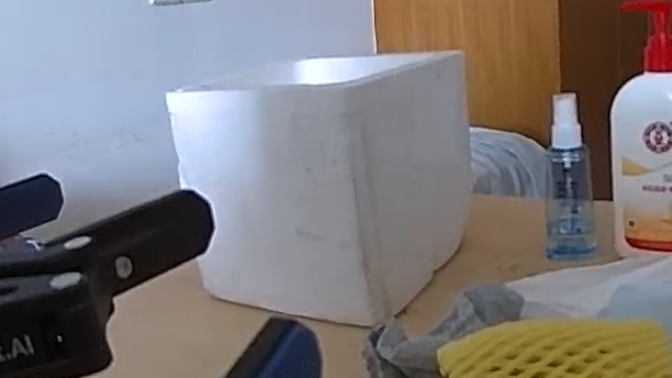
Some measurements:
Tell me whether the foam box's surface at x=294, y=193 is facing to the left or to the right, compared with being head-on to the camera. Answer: To the left.
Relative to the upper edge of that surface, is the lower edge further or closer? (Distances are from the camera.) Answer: Further.
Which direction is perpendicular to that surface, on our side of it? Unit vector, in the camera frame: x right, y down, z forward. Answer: (-0.55, 0.30, -0.78)
